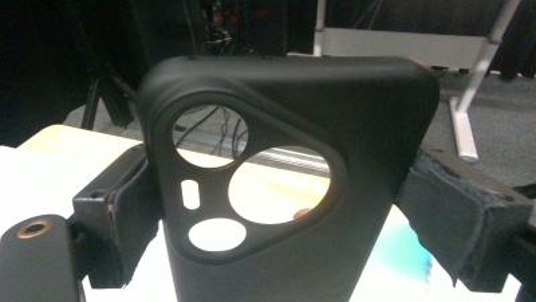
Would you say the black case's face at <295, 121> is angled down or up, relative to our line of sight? down
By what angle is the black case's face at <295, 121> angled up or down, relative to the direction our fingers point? down by 9°
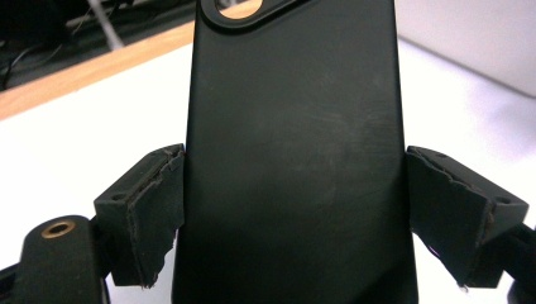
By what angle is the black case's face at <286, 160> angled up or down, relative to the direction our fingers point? up by 26°
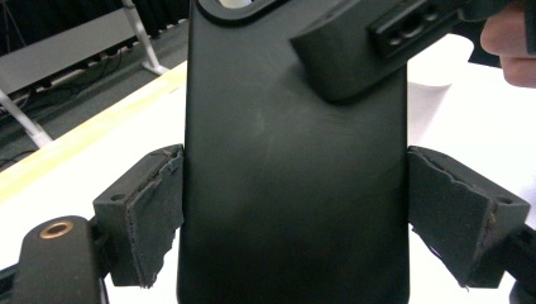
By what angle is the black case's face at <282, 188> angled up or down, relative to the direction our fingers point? up by 20°
